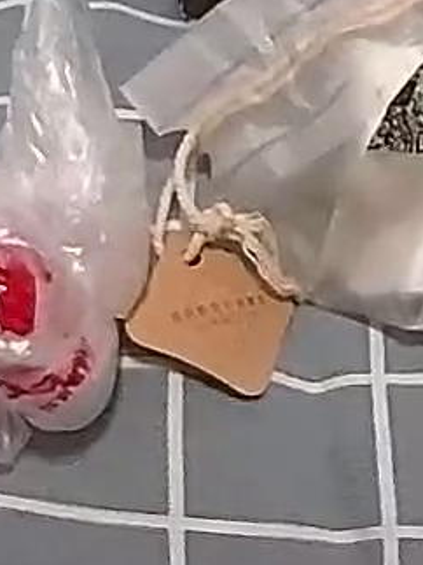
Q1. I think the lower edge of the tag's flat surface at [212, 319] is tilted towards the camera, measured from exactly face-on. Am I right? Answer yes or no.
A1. Yes

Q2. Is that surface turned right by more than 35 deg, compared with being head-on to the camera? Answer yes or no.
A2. No

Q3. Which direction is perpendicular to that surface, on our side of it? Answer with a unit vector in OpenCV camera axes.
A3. x=0.25, y=-0.49, z=-0.84

